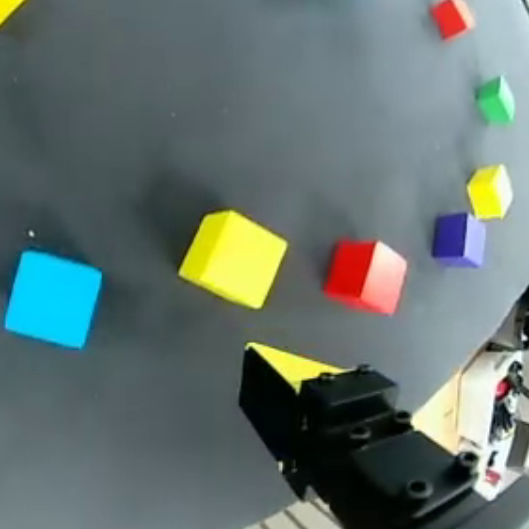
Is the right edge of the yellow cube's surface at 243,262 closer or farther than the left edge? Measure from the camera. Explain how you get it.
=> Normal (right, down, forward): [0.53, 0.02, -0.85]
Result: farther
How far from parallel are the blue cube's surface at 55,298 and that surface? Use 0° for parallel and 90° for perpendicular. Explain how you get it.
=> Normal (right, down, forward): [0.51, 0.04, -0.86]
Other normal: [0.53, 0.02, -0.85]
Result: 2 degrees
